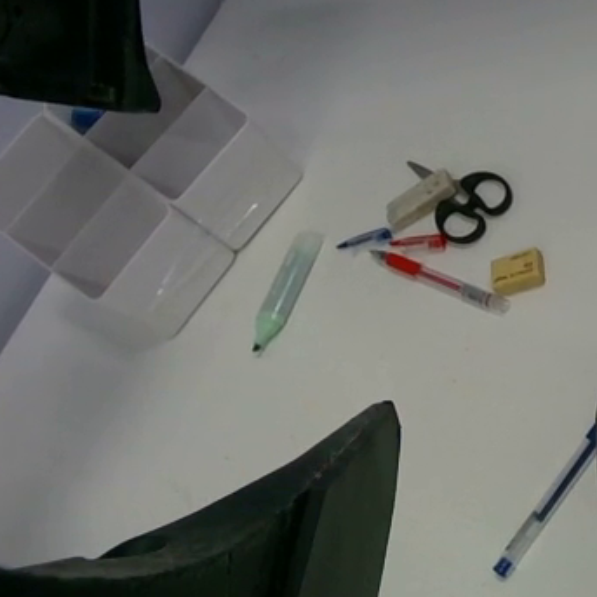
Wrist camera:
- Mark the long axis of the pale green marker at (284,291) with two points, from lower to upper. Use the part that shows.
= (255,352) and (314,230)
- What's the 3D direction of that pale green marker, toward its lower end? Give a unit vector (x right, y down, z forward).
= x=-0.41, y=0.88, z=-0.25
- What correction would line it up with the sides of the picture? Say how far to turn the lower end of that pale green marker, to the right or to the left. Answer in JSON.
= {"turn": "right", "degrees": 26}
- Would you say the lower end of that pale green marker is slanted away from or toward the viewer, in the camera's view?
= Toward
